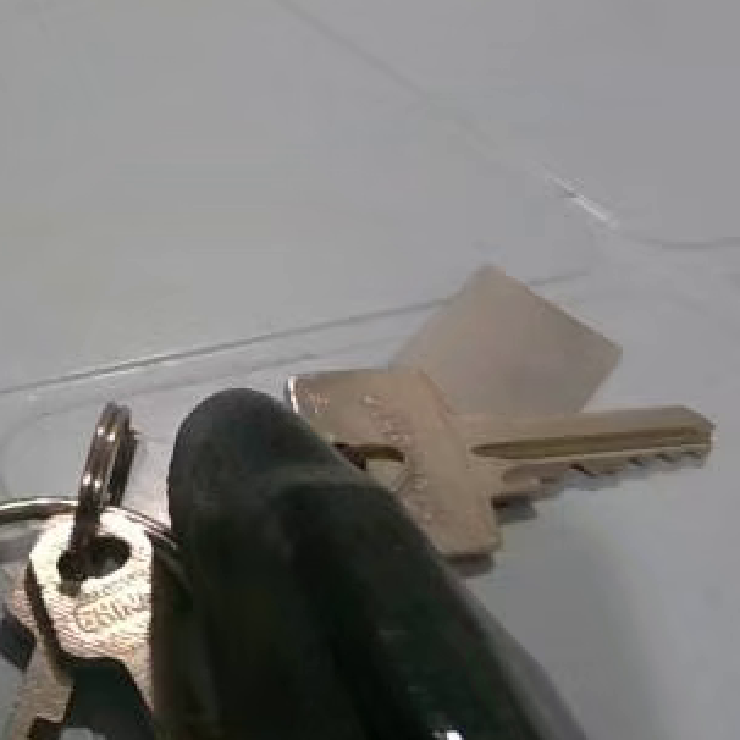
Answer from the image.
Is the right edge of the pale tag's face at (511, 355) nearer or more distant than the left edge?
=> more distant
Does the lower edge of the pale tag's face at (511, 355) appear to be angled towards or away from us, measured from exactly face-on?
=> towards
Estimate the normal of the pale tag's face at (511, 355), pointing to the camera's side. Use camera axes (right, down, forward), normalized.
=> [0.26, -0.67, -0.70]
